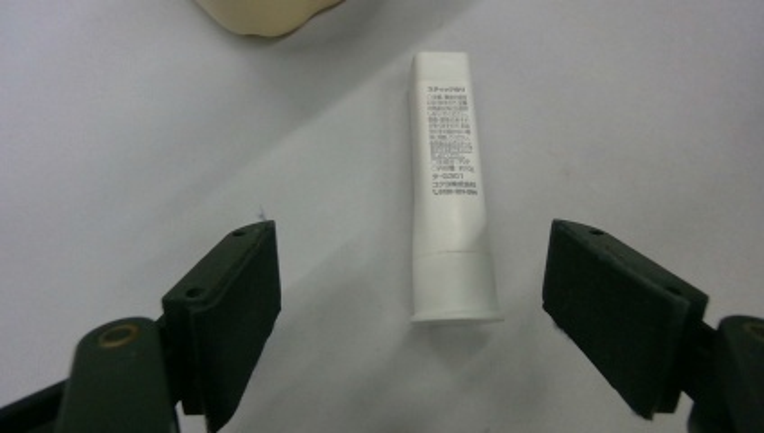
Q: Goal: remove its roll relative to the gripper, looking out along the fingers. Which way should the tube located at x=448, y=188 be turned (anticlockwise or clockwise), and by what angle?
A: 0°
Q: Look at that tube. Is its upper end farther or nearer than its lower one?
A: farther
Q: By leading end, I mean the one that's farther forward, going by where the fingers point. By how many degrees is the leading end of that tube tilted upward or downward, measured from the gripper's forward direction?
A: up by 53°
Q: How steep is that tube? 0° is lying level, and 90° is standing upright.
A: 2°
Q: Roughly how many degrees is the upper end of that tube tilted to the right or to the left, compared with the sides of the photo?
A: left by 4°
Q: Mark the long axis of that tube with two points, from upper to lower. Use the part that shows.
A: x=439, y=50 and x=457, y=321
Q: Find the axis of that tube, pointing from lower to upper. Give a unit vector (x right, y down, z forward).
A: (0.00, -0.94, 0.33)
